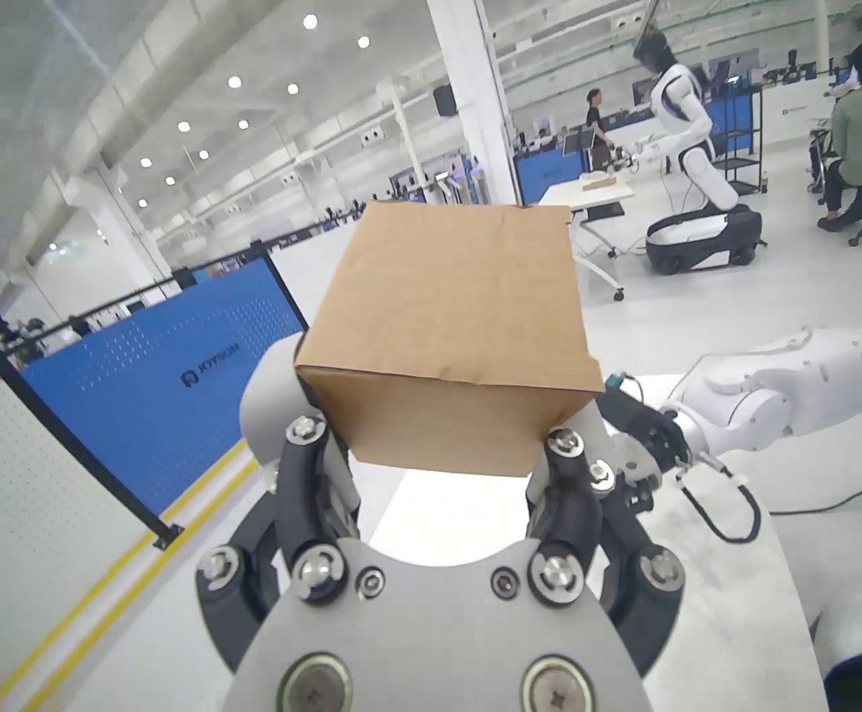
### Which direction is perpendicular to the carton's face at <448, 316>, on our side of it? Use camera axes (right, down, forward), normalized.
(-0.02, -0.58, -0.82)

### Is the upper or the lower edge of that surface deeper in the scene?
upper

